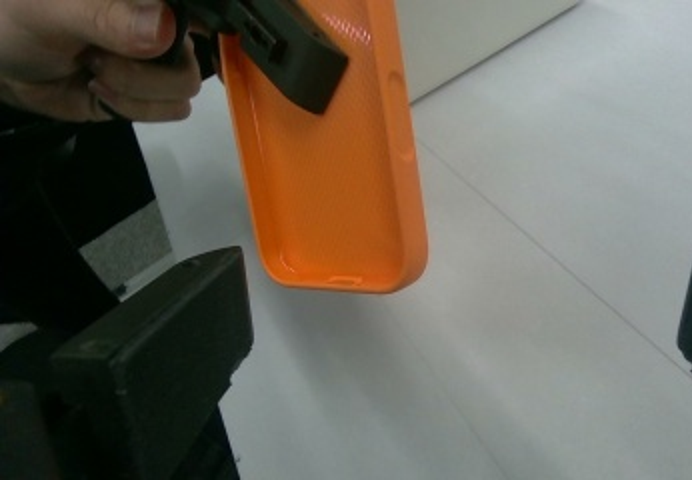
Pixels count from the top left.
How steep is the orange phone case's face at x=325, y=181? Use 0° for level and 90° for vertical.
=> 49 degrees
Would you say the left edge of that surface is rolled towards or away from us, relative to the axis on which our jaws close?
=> Away from us
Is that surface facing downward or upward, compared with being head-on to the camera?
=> Downward
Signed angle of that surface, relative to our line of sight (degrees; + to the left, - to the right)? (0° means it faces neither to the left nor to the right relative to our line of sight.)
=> 46
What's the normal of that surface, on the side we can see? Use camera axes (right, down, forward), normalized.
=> (-0.68, 0.22, -0.70)
